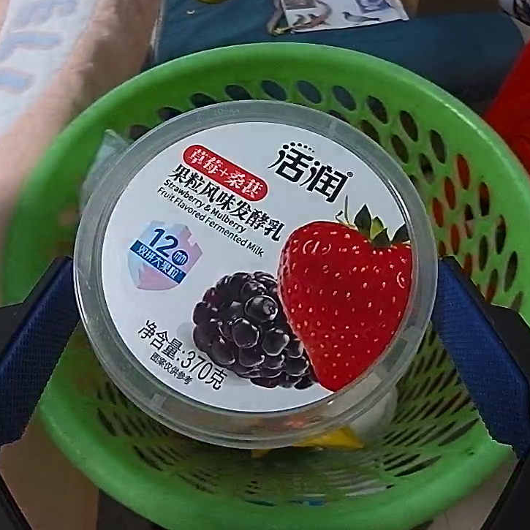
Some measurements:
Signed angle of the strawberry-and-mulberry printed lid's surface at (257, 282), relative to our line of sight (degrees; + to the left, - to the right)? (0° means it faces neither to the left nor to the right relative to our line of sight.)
0

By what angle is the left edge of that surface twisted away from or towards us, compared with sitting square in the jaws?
0°.

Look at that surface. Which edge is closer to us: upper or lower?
The lower edge.

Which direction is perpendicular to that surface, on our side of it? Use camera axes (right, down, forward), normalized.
(0.02, -0.31, -0.95)

